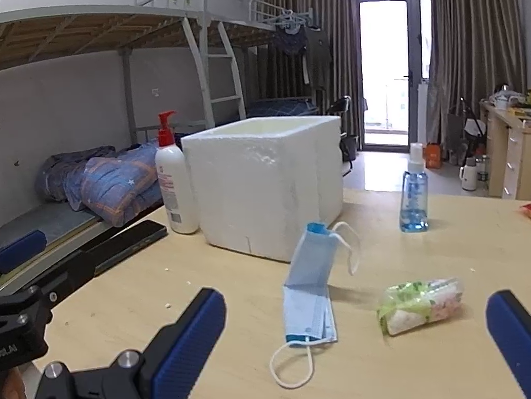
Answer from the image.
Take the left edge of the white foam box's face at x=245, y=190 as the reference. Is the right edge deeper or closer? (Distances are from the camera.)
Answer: Closer.
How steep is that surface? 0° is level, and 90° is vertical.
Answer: 90°.
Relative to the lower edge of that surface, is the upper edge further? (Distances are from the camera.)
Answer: No.
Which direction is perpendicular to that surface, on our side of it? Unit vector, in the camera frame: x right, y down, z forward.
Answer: x=-0.54, y=0.36, z=-0.76
